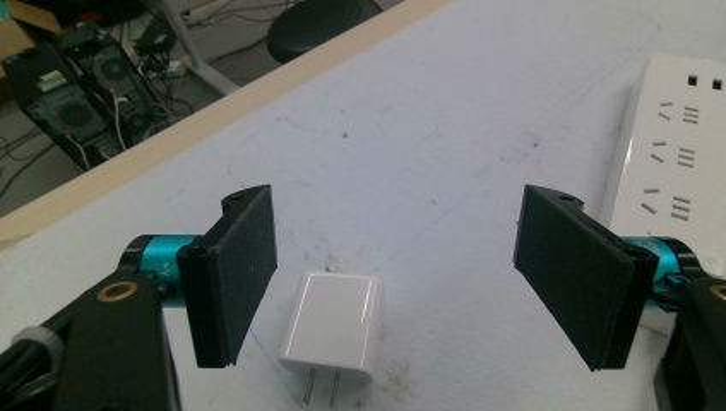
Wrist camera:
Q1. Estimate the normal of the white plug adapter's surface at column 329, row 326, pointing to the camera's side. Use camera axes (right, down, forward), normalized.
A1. [-0.19, -0.61, -0.77]

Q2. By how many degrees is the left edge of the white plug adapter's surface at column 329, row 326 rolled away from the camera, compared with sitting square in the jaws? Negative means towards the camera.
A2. 11

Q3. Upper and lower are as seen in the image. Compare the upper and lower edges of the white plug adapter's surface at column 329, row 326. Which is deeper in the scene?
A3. the upper edge

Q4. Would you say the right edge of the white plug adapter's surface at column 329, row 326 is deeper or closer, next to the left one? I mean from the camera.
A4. closer

